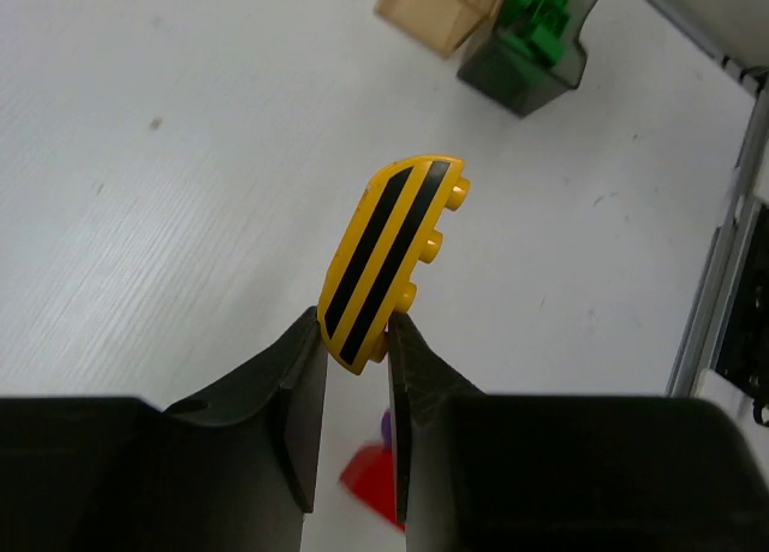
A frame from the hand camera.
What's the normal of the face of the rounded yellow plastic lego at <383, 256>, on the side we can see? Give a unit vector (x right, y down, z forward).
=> x=0.02, y=0.22, z=-0.98
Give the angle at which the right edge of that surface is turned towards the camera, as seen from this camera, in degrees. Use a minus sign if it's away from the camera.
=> -1
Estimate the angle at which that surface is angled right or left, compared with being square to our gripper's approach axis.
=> right by 1°
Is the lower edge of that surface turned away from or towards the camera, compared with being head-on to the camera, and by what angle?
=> away by 10°
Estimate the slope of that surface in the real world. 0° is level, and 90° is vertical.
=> 26°
